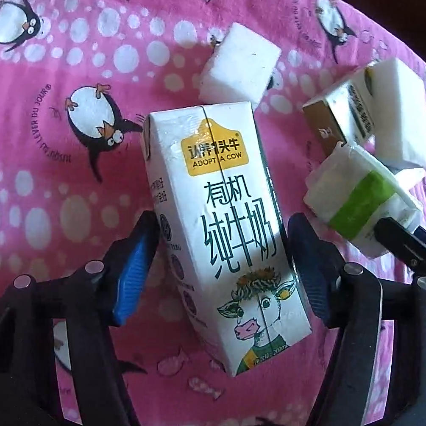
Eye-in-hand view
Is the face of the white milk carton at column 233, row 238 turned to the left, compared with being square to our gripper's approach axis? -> No
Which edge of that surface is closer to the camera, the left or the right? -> The left edge
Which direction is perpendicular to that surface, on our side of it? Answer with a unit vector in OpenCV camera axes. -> (0.28, -0.03, -0.96)
